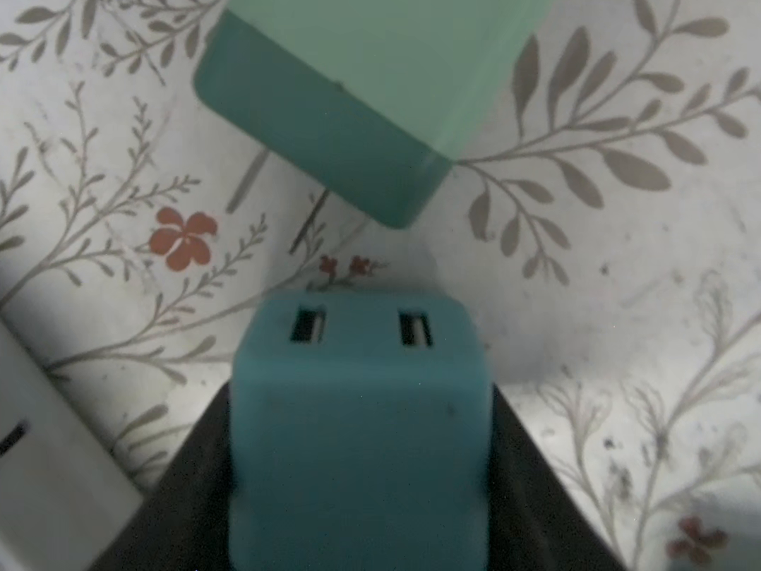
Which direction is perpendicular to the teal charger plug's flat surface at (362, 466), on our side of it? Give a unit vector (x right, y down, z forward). (0.06, 0.32, -0.94)
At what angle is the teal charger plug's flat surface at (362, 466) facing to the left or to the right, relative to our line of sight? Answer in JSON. {"direction": "right", "degrees": 2}
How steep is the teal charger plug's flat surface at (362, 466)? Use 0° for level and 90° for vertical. 9 degrees
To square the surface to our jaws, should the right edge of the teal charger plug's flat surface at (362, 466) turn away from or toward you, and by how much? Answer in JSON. {"turn": "toward", "degrees": 1}
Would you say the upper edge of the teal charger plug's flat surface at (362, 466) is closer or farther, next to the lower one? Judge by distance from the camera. Closer
